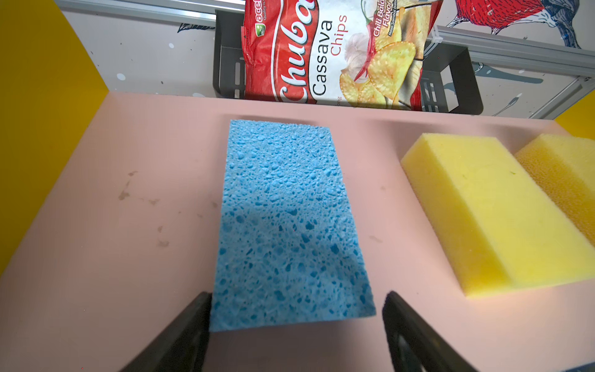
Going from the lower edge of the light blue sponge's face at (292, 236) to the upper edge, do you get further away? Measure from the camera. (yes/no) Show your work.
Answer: Normal (right, down, forward): [0.16, -0.57, -0.80]
Result: yes
